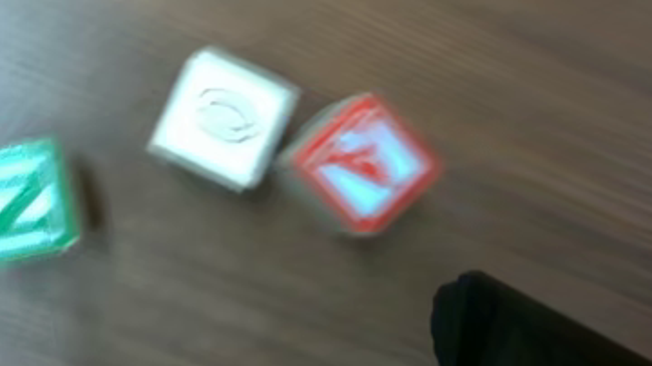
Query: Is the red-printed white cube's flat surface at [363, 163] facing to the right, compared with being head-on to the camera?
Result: yes
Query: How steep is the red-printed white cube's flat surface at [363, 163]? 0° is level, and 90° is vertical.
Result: 1 degree
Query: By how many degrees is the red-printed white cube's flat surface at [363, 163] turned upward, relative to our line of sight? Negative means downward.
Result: 2
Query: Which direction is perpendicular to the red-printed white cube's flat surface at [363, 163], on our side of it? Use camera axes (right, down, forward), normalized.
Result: [0.28, -0.01, -0.96]
